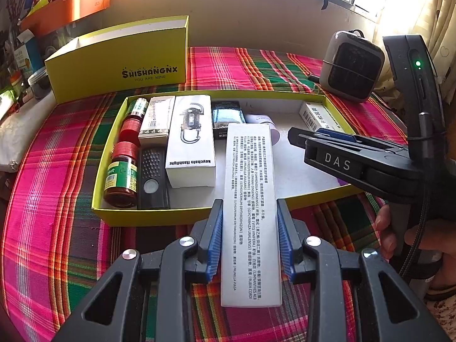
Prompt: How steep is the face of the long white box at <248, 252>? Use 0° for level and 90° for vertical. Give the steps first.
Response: Normal (right, down, forward): [-0.09, -0.47, -0.88]
Up: [0.07, -0.58, -0.81]
Result: 12°

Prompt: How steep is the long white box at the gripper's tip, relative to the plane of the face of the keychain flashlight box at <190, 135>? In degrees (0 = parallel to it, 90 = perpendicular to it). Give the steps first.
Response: Ends: lower <252, 307>; upper <248, 123>
Axis, upper to lower (right, down, forward): [-0.04, 0.87, -0.49]
Other normal: [0.07, -0.59, -0.81]
Result: 7°

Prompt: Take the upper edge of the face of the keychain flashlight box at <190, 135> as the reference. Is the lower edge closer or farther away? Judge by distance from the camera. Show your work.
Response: Normal (right, down, forward): [0.07, -0.59, -0.81]
Result: Closer

